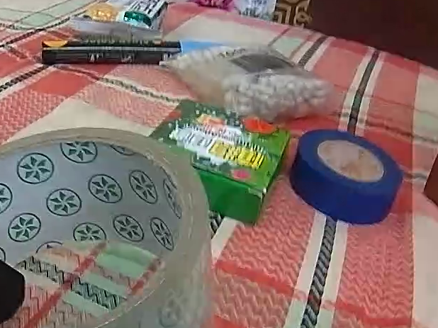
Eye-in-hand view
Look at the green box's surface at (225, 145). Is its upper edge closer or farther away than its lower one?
farther away
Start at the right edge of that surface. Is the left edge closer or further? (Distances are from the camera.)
closer
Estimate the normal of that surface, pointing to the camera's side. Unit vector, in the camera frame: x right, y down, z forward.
(0.16, -0.84, -0.52)
